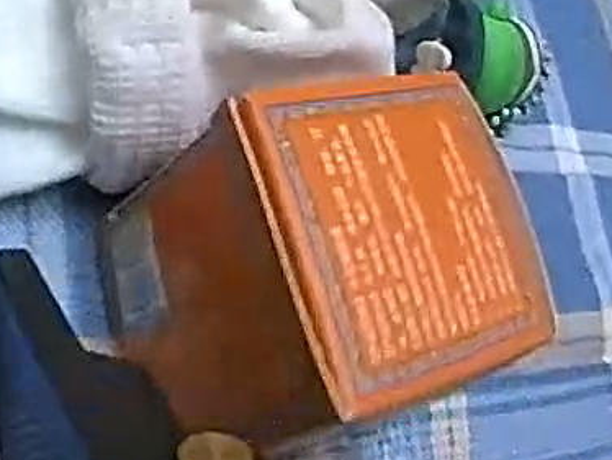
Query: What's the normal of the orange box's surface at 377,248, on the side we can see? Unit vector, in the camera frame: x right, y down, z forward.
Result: (0.60, -0.37, -0.71)
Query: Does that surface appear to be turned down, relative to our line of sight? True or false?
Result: False.
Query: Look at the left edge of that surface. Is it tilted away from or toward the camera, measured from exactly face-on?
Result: Toward the camera.
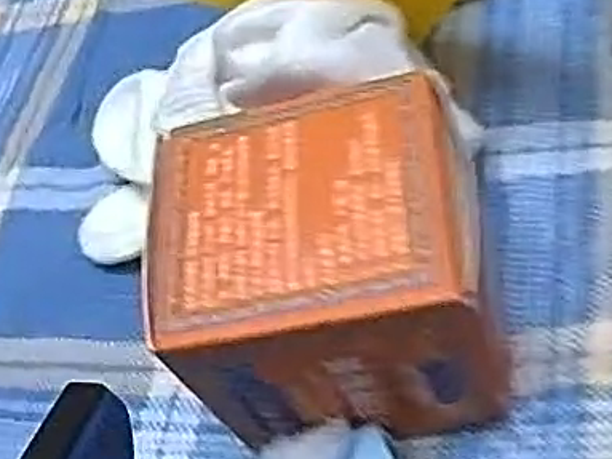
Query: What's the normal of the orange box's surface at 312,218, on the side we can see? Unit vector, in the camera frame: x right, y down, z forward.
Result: (-0.30, -0.54, -0.79)
